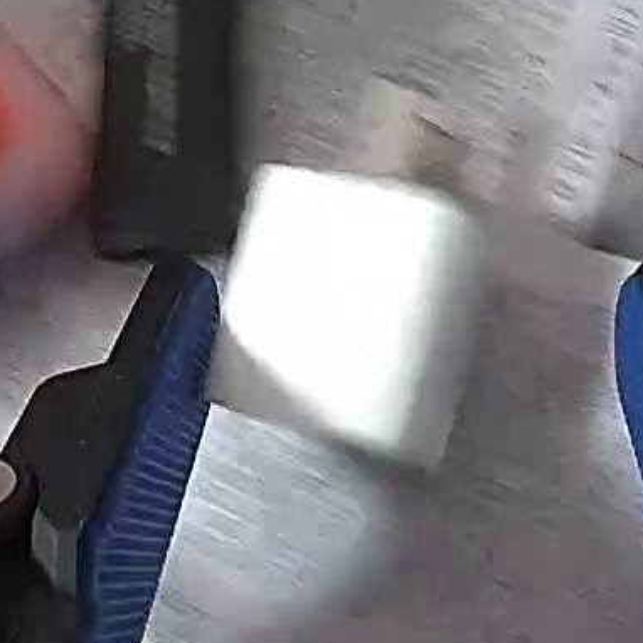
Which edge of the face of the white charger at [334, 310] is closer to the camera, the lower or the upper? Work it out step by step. Normal (right, down, forward): x=-0.29, y=-0.15, z=-0.94
Result: Lower
